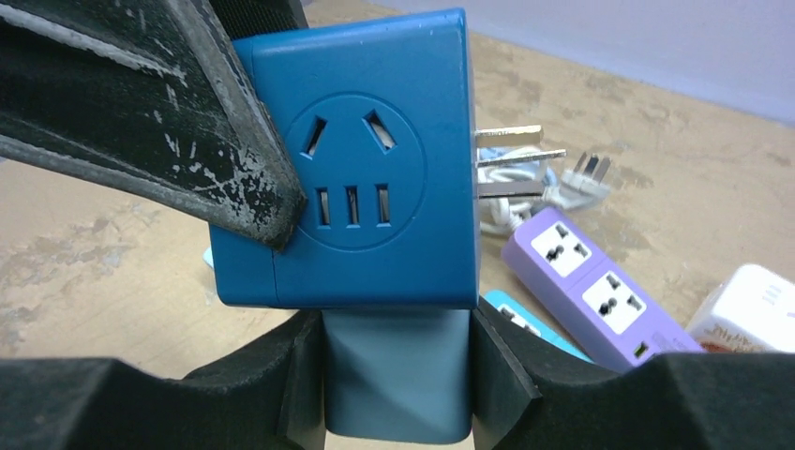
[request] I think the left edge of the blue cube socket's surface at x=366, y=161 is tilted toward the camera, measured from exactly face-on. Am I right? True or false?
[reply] false
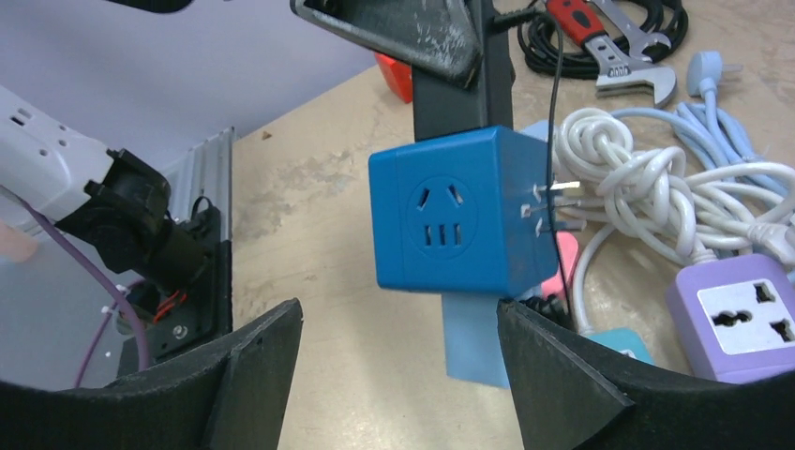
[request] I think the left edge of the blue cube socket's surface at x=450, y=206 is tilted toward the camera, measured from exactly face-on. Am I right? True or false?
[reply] false
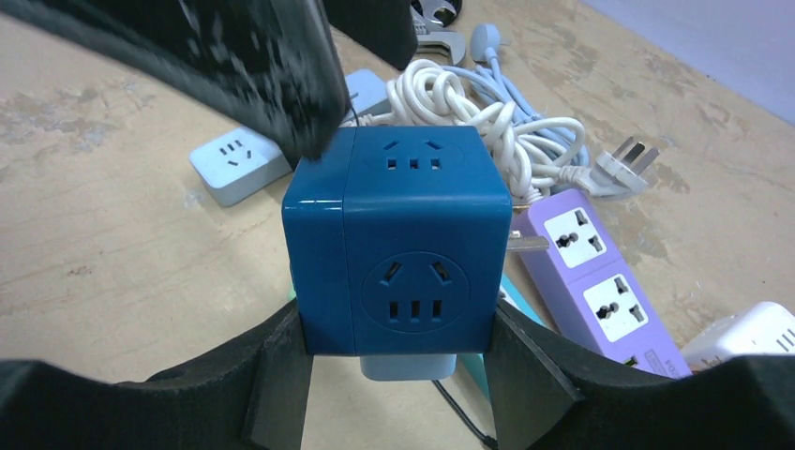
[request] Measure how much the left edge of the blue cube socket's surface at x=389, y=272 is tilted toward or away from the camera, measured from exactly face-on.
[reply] 0 degrees
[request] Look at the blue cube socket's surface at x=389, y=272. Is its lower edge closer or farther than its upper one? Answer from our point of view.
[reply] farther
